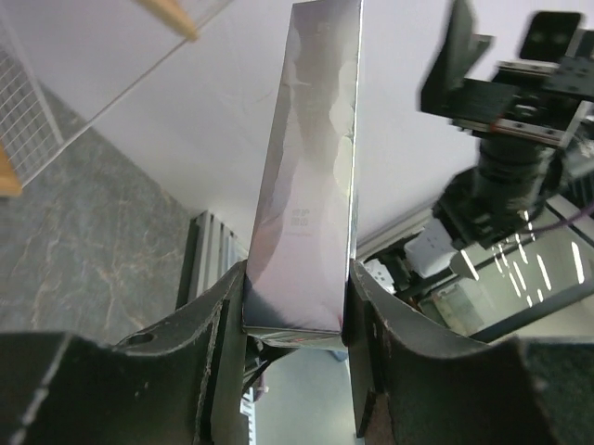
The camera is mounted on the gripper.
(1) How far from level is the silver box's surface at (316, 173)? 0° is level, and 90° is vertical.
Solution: 71°
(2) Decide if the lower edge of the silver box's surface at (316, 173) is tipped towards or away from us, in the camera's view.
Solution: Towards us
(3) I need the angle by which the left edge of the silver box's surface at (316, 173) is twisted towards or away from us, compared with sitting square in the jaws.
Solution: Away from us by 8°
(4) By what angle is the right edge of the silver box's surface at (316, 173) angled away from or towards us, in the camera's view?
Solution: Towards us by 7°
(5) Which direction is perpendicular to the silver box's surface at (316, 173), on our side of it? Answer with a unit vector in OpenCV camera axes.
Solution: (-0.15, -0.43, -0.89)
